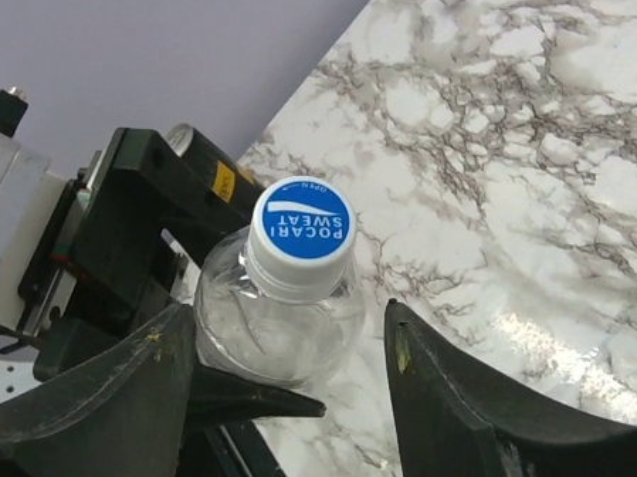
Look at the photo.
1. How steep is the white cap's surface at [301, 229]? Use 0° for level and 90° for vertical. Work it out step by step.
Normal (right, down, forward): x=0.16, y=-0.42, z=-0.89
Up: x=-0.58, y=-0.46, z=-0.68
Result: 45 degrees
